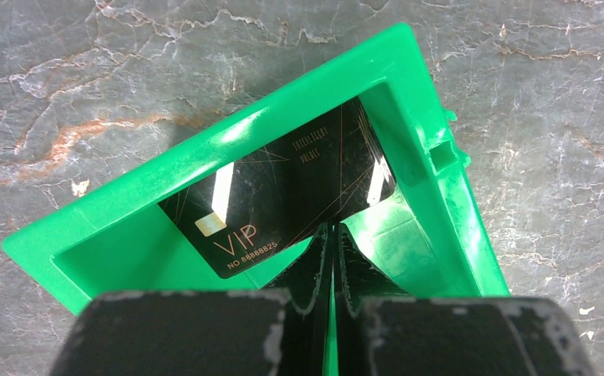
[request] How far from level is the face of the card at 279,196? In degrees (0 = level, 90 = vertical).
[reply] 1 degree.
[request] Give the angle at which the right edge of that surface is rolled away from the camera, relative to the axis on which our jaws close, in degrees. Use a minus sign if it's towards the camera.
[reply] 7
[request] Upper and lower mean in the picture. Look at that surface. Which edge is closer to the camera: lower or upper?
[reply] Upper.
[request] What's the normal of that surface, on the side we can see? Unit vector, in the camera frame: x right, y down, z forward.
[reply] (0.03, 0.37, -0.93)
